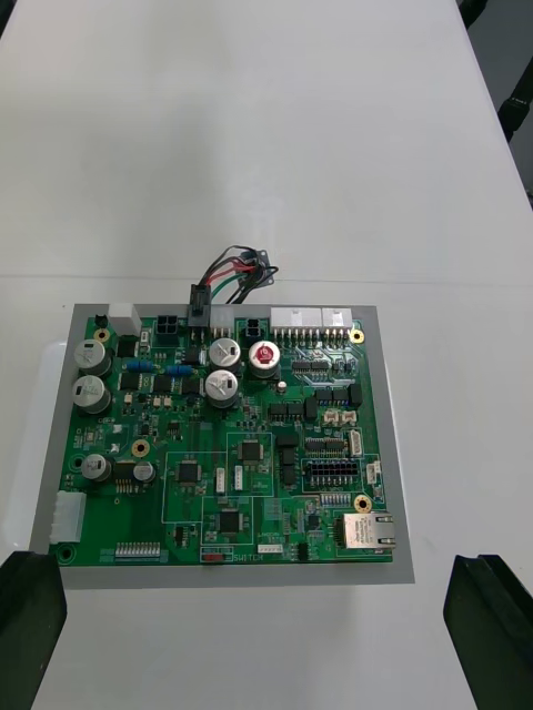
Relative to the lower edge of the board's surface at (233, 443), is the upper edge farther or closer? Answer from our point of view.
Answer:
Farther.
